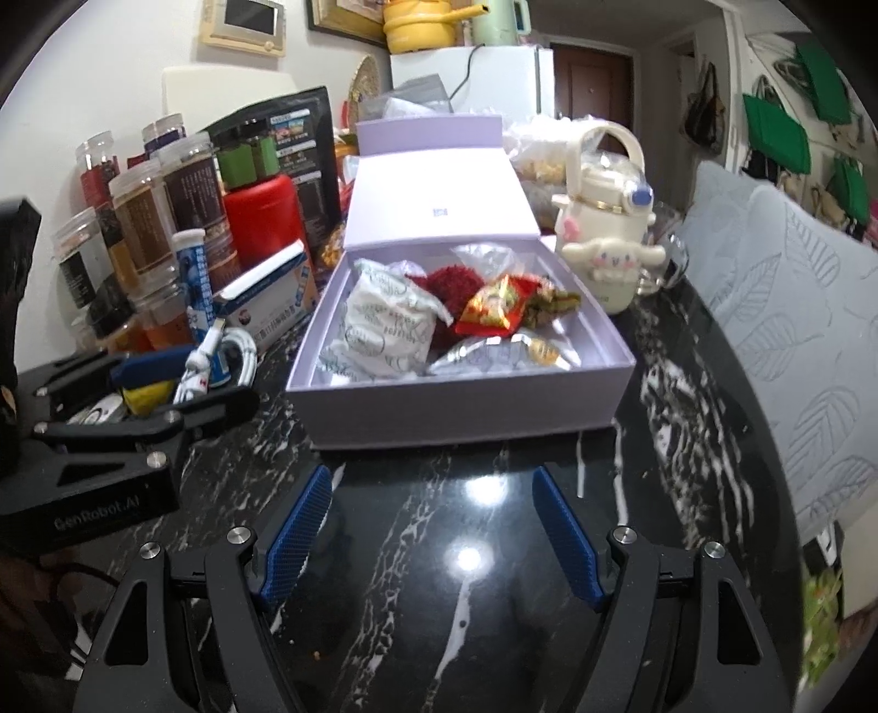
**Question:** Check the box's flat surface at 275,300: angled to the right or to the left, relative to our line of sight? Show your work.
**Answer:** Normal (right, down, forward): x=0.91, y=0.22, z=-0.36
Result: Right

